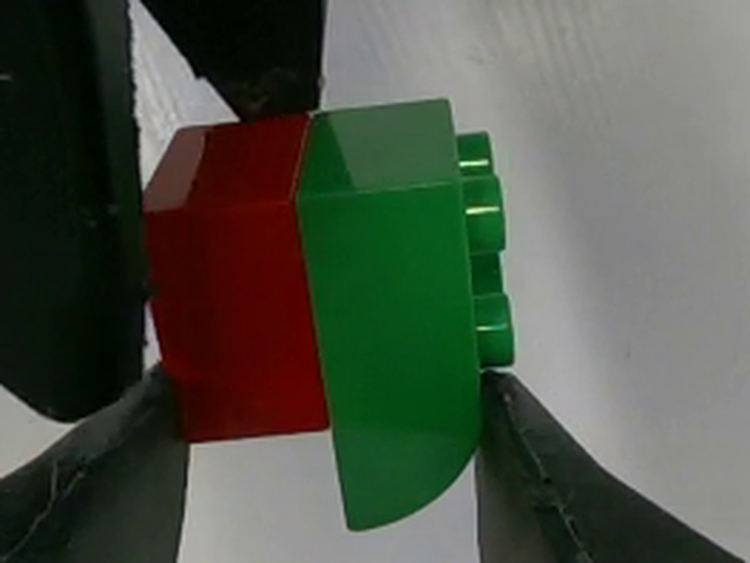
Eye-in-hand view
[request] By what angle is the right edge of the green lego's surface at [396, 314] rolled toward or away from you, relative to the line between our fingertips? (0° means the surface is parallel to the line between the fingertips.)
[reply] 0°
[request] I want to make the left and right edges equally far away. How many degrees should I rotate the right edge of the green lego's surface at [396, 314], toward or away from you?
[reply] turn it toward me by 1°
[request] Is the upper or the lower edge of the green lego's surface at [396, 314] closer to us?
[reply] upper
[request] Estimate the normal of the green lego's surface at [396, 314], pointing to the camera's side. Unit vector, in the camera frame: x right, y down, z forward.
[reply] x=0.00, y=0.39, z=-0.92
